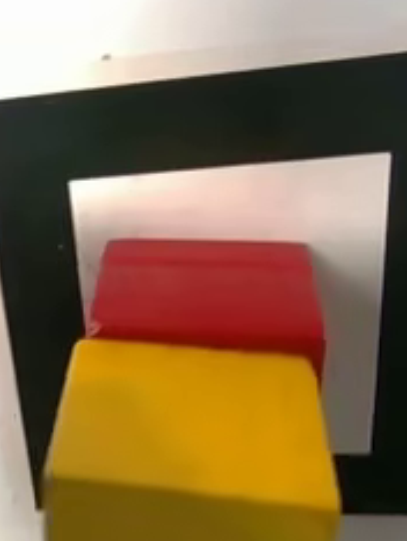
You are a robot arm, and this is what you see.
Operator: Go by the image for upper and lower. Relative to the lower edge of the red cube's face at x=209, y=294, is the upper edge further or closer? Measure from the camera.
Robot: Further
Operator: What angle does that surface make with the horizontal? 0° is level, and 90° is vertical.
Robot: 90°
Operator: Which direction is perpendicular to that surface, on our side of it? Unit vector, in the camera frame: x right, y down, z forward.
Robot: [0.06, -0.90, -0.43]
